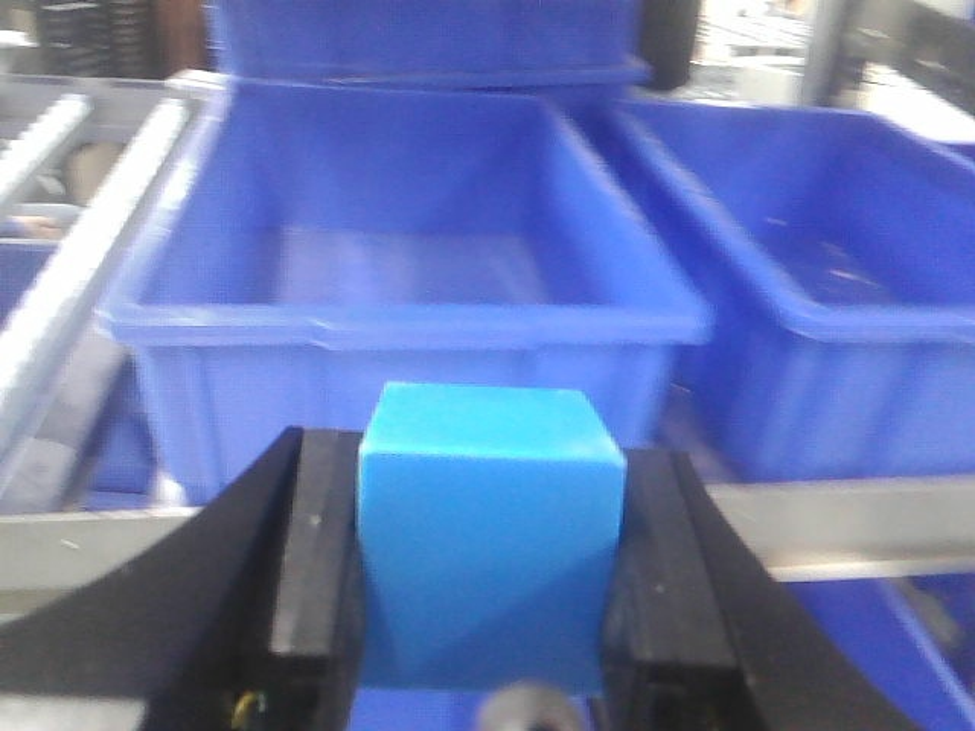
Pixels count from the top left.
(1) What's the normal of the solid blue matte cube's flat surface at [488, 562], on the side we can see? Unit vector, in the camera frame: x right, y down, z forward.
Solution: [0.03, 0.38, -0.92]
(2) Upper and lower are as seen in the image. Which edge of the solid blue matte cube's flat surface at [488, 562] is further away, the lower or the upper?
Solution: Lower
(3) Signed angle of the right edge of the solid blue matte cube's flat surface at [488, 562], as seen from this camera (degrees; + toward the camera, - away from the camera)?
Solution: -2
